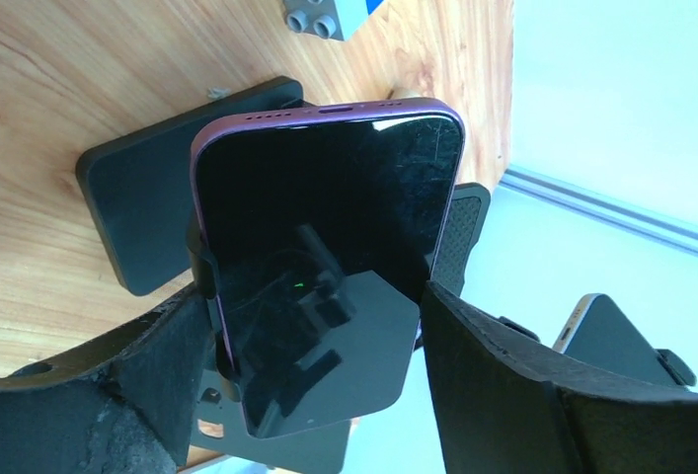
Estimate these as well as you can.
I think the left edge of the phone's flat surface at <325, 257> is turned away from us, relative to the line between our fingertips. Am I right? No
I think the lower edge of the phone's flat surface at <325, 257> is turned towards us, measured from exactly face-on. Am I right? No
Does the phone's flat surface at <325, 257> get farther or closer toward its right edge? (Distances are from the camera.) Farther
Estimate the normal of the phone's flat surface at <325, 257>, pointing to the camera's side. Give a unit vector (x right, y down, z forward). (0.25, 0.60, -0.76)
